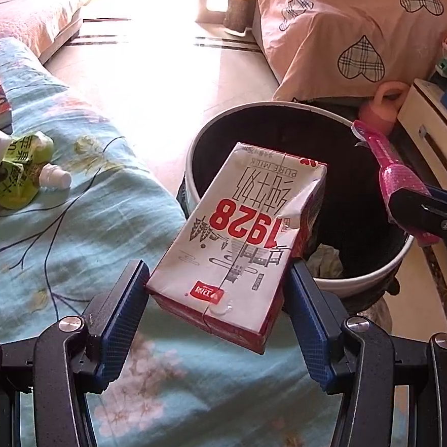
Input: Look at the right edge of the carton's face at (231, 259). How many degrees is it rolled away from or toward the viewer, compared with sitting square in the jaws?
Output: toward the viewer by 10 deg
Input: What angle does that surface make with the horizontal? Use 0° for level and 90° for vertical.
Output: 13 deg
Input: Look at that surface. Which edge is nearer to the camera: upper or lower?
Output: the lower edge
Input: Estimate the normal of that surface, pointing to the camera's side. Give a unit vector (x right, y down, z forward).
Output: [-0.14, -0.56, -0.82]
